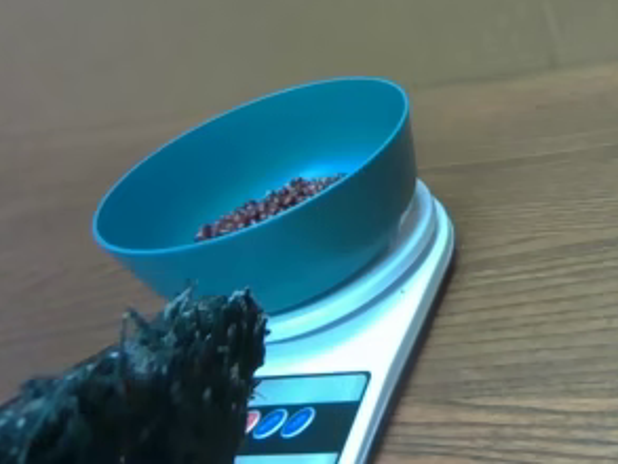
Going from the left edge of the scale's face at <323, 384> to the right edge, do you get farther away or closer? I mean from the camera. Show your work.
Normal (right, down, forward): x=-0.40, y=-0.73, z=-0.56
Result: Closer.

